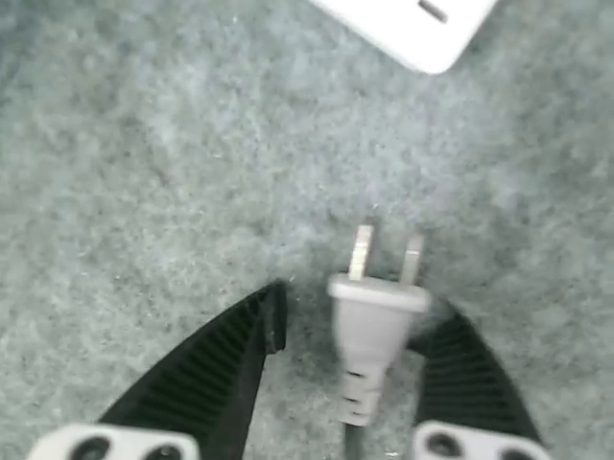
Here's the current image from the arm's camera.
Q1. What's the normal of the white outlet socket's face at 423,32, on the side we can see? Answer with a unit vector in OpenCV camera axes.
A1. x=0.00, y=0.47, z=-0.88

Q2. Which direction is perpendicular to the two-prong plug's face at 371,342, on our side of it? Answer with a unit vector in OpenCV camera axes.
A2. x=-0.01, y=0.38, z=-0.92

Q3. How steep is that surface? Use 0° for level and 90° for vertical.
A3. 3°

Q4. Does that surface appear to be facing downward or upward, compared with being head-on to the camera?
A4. downward

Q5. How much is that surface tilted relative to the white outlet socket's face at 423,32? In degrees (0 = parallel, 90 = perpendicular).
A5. 6°

